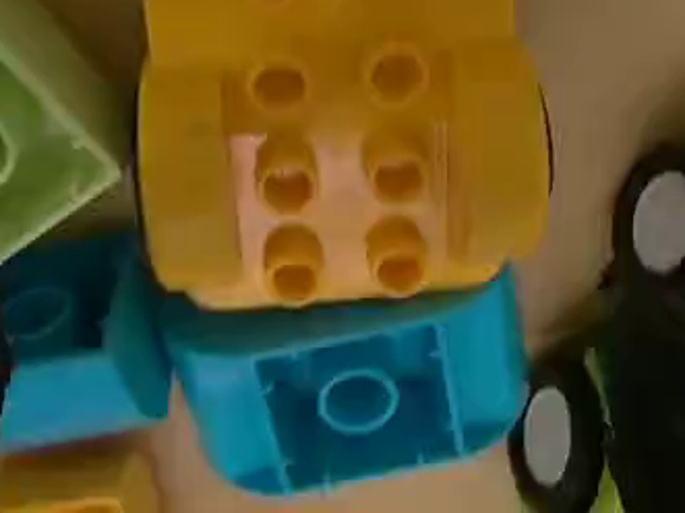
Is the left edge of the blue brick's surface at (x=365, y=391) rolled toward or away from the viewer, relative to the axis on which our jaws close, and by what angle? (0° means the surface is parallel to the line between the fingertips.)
3° toward the viewer

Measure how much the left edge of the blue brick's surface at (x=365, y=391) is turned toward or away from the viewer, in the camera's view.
9° toward the viewer

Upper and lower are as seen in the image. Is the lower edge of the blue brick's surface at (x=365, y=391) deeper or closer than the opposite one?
Deeper

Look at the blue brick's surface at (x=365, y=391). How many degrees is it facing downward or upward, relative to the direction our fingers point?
7° upward

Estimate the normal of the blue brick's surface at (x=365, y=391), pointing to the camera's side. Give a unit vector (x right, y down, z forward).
x=0.09, y=0.58, z=-0.81

